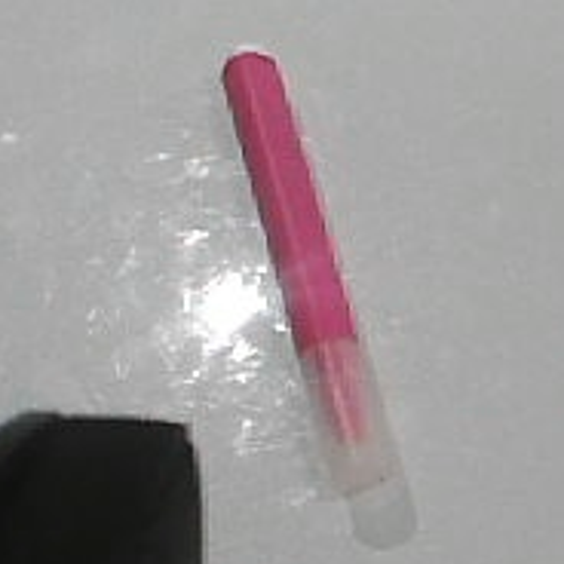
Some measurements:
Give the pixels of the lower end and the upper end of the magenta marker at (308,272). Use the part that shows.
(372,491) and (243,52)
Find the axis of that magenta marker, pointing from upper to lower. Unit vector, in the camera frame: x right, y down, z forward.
[0.25, 0.87, -0.43]
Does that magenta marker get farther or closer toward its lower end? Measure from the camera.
Closer.
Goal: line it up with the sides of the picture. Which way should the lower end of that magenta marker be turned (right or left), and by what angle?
Turn it left by 16 deg.
